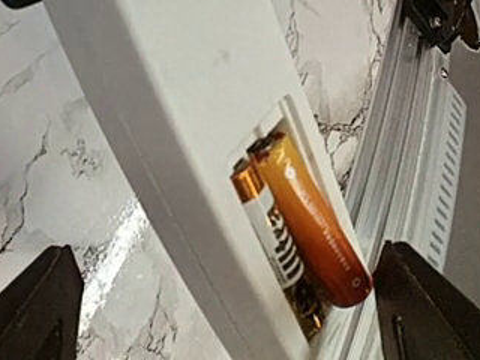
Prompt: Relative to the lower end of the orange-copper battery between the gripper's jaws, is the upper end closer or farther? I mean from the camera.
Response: closer

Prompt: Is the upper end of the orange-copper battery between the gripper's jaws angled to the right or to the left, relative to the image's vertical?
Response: to the left

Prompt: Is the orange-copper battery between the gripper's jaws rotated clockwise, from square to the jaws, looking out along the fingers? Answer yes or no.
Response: no

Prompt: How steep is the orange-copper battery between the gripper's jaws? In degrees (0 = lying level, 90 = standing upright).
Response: 14°

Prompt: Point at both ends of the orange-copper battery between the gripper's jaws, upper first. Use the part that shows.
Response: [239, 162] and [319, 334]

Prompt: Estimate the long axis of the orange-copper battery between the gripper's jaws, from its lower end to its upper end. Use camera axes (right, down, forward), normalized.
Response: [-0.37, -0.81, -0.47]

